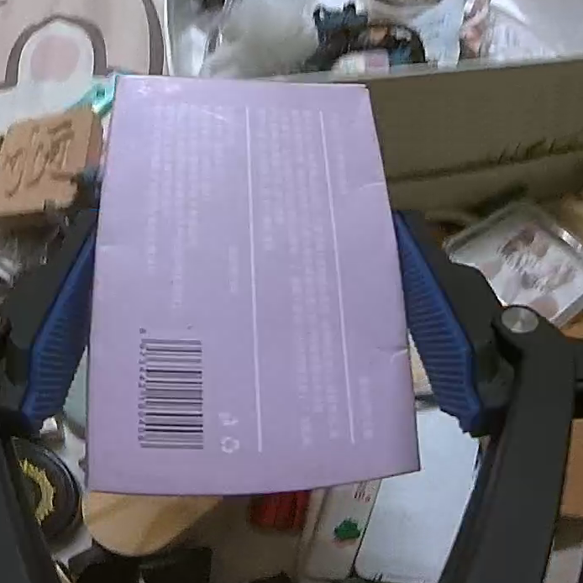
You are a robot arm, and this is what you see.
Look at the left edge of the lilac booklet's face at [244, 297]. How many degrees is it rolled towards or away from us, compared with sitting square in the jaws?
5° towards
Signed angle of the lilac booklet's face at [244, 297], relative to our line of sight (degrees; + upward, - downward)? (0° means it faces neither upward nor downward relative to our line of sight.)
16
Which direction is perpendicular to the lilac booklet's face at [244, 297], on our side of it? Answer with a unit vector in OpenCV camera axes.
(0.19, -0.30, -0.94)
